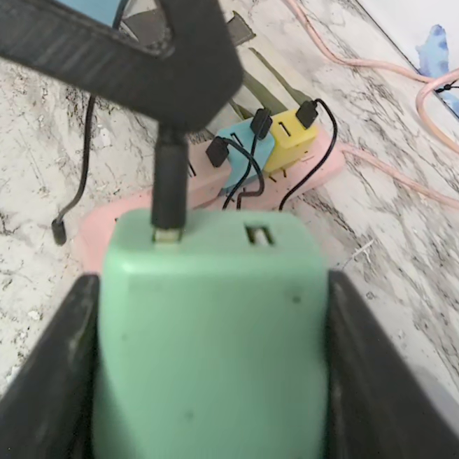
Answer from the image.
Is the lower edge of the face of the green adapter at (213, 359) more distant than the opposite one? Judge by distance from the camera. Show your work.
Normal (right, down, forward): (0.14, 0.29, -0.95)
Result: Yes
